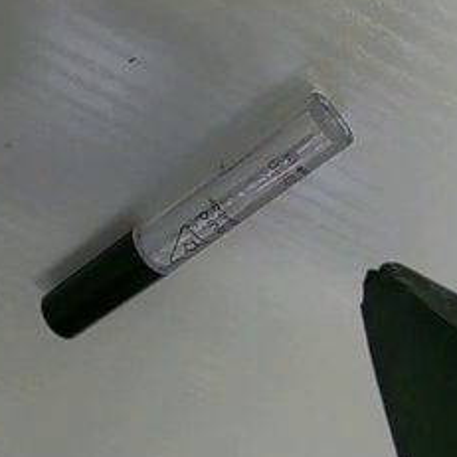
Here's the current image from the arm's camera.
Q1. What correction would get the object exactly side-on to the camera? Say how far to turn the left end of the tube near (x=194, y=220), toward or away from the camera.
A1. Turn it toward the camera by 23 degrees

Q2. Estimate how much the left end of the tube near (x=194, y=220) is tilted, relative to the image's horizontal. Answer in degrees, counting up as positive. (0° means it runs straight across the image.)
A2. -35

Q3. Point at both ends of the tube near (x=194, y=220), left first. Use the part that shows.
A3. (x=48, y=323) and (x=341, y=117)

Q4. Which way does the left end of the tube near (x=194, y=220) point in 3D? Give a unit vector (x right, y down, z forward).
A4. x=-0.77, y=0.53, z=0.35

